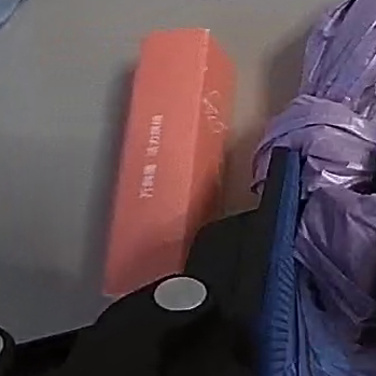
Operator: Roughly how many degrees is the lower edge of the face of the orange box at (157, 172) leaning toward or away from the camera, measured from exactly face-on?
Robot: 22 degrees toward the camera
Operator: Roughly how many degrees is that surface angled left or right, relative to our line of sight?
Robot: 28 degrees left
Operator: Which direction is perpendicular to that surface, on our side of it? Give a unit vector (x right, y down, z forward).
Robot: x=-0.41, y=-0.31, z=-0.86
